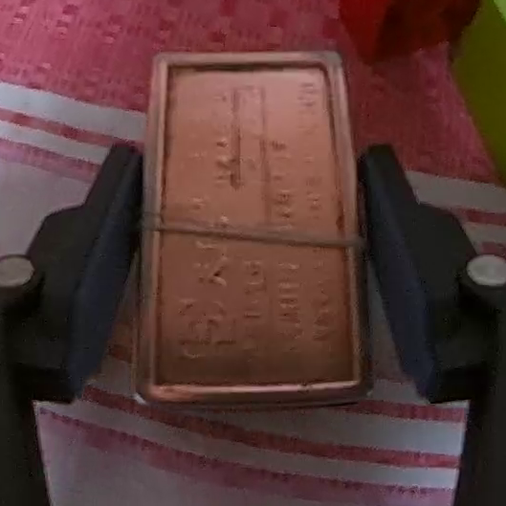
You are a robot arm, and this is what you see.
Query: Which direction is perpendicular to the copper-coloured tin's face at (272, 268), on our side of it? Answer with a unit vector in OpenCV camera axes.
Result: (0.01, -0.23, -0.97)
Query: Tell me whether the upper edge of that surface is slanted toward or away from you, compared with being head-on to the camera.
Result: Away.
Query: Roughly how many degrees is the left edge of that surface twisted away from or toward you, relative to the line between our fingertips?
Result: 1° away.
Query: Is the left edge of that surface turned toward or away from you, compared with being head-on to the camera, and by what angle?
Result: 2° toward.
